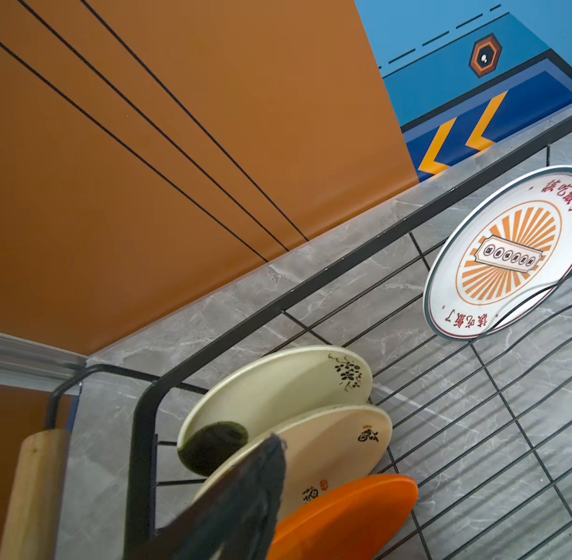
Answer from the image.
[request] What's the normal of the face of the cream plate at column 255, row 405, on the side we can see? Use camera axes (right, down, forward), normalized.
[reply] x=0.34, y=0.48, z=-0.81
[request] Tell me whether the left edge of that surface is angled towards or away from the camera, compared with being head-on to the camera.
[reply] Towards the camera
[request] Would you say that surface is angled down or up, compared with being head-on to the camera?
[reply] Down
